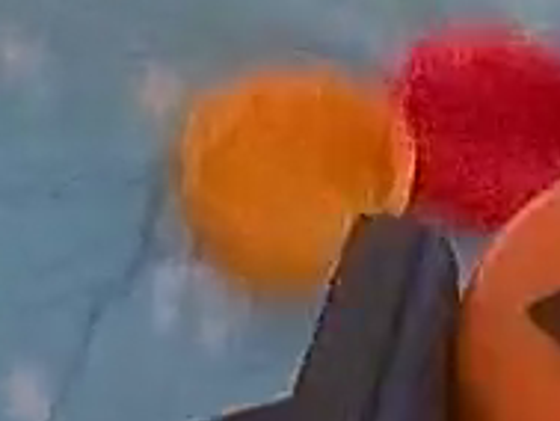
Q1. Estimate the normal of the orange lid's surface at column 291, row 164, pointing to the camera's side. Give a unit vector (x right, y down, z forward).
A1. x=0.12, y=-0.49, z=-0.86

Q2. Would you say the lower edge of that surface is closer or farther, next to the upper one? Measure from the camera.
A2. Closer

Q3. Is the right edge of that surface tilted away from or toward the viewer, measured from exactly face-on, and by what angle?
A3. 8° away from the viewer

